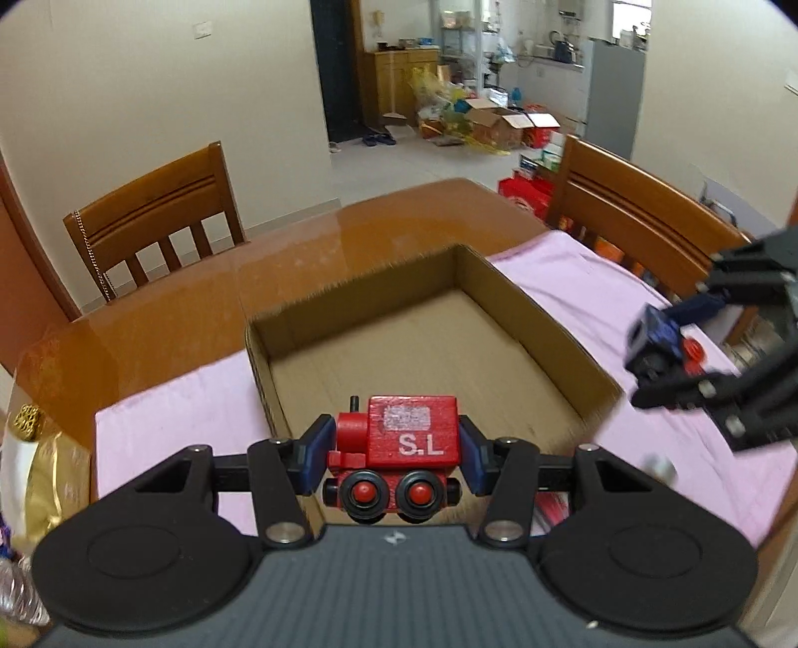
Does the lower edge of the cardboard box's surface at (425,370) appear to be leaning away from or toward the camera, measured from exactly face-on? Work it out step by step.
Normal (right, down, forward): (-0.06, -0.71, -0.70)
Result: Toward
